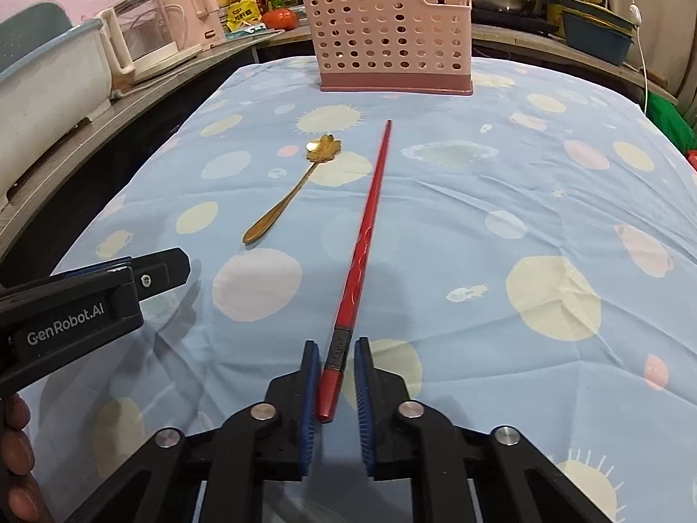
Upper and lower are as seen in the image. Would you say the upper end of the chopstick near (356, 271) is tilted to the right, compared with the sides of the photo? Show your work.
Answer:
Ends: upper (389, 120); lower (320, 422)
Result: yes
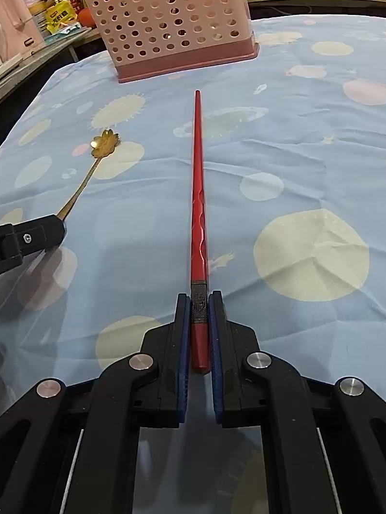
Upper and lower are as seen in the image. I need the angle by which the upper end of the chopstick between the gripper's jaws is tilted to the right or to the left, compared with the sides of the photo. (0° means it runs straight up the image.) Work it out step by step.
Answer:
Ends: upper (197, 90); lower (200, 373)
Result: 1° left
